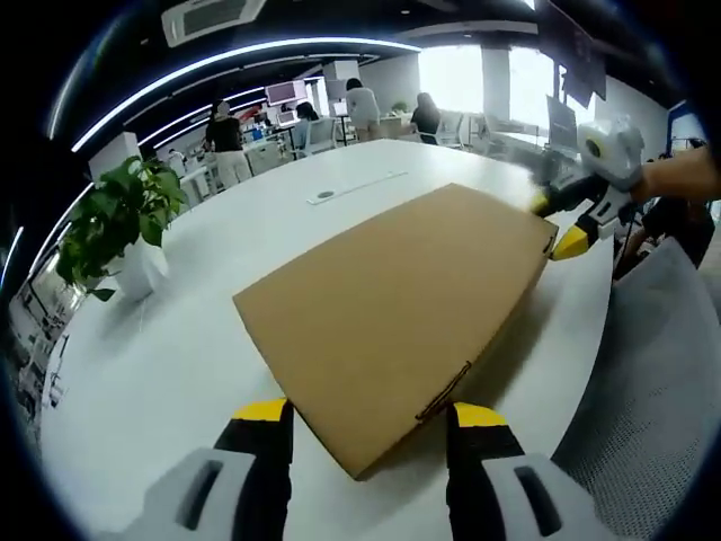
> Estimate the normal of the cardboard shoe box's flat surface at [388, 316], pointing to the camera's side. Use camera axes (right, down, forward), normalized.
(-0.11, -0.75, -0.65)
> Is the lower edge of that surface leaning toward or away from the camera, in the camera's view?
Toward the camera
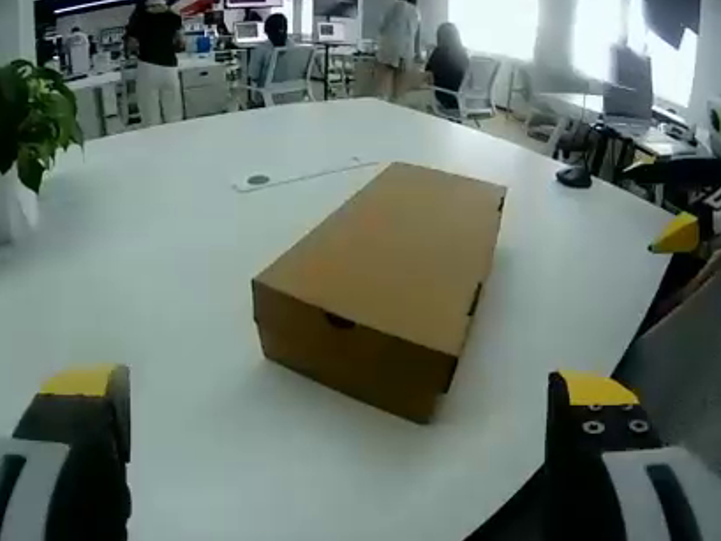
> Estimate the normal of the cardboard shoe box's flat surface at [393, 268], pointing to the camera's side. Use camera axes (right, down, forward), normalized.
(0.05, -0.80, -0.60)
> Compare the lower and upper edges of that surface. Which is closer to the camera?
The lower edge
